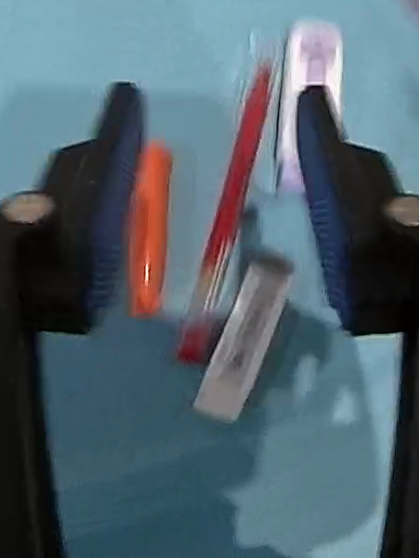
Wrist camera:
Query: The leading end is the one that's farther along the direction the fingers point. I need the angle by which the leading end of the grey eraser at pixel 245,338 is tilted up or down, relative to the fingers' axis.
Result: Up by 30°
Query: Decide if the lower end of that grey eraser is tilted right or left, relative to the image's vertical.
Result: Left
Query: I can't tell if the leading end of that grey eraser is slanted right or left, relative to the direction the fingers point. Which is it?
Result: Right
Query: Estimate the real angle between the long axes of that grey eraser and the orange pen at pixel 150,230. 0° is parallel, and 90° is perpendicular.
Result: 19°
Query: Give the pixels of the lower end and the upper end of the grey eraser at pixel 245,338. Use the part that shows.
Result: 211,420 and 276,254
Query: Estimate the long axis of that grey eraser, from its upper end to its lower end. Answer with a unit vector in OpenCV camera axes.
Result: (-0.35, 0.91, -0.20)
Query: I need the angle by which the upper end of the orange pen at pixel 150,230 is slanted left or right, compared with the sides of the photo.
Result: Right by 4°
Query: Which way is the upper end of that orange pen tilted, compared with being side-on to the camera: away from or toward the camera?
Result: Away from the camera
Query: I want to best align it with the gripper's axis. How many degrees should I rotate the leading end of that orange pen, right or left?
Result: Turn it left by 1°
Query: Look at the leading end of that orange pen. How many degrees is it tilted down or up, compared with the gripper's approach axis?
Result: Up by 30°
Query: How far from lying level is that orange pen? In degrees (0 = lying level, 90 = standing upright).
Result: 0°
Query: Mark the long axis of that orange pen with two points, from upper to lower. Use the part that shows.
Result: 157,142 and 144,317
